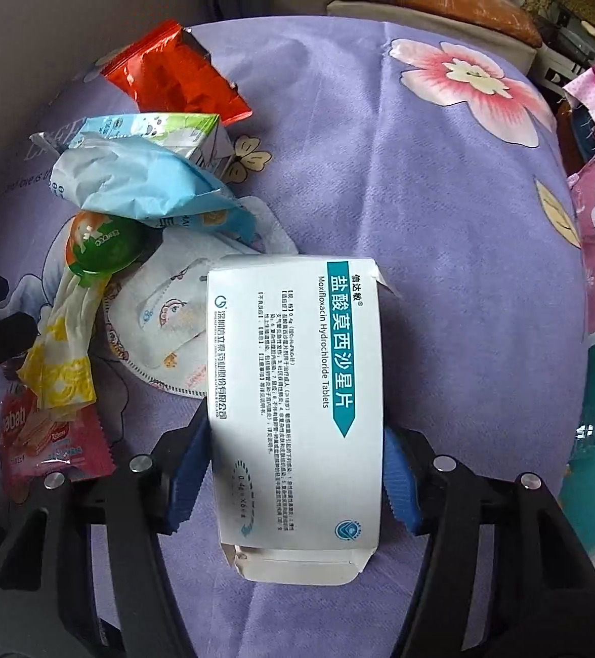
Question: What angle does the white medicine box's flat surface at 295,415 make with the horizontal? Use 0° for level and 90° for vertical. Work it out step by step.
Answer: Normal (right, down, forward): x=-0.11, y=-0.12, z=-0.99
Up: x=-0.10, y=-0.19, z=-0.98
Result: 5 degrees

